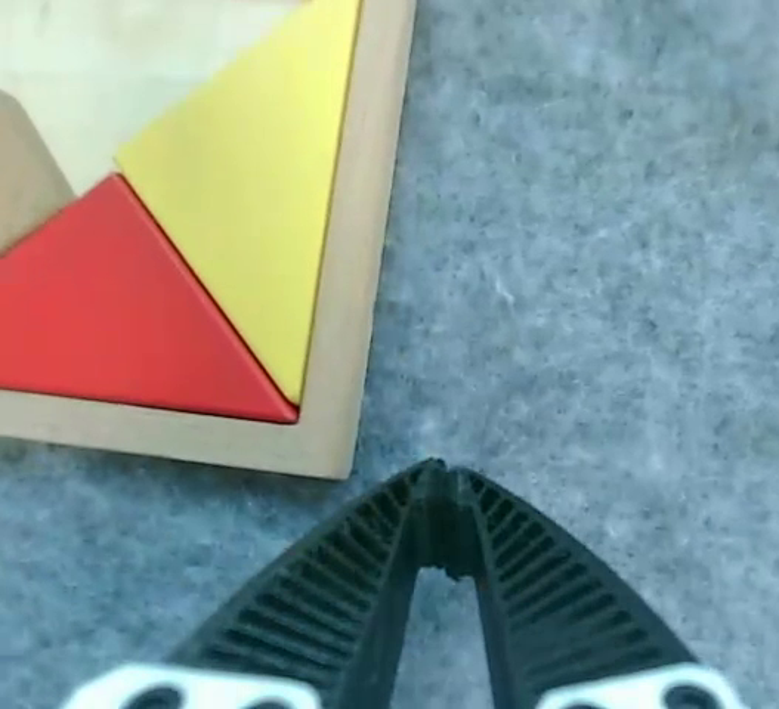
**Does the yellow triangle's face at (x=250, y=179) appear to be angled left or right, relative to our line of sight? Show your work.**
Normal (right, down, forward): x=-0.21, y=-0.13, z=-0.97
Result: left

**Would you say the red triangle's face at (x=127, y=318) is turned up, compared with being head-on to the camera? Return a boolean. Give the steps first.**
Normal (right, down, forward): x=-0.23, y=-0.13, z=-0.96
Result: true

